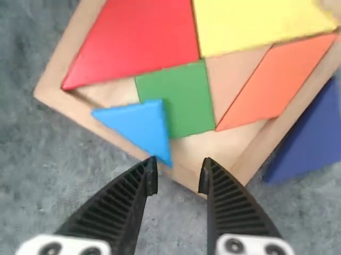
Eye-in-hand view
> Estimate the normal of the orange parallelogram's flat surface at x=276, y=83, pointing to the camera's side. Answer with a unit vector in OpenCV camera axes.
(0.06, 0.22, -0.97)
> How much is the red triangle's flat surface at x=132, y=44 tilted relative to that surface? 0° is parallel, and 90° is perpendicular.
2°
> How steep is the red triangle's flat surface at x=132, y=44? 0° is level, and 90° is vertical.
1°
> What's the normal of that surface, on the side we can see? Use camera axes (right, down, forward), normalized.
(0.09, 0.25, -0.96)
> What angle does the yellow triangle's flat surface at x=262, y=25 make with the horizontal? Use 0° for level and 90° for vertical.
2°
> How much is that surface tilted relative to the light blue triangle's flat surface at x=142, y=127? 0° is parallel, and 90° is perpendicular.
2°
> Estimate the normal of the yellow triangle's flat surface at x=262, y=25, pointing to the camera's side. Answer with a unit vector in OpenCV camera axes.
(0.07, 0.20, -0.98)
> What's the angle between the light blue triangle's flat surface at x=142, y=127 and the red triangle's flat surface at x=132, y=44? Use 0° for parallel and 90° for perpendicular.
1°
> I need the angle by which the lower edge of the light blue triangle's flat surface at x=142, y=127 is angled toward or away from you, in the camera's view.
14° away
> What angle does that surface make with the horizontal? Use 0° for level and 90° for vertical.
0°
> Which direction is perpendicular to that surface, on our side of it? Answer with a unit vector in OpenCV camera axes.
(0.08, 0.24, -0.97)
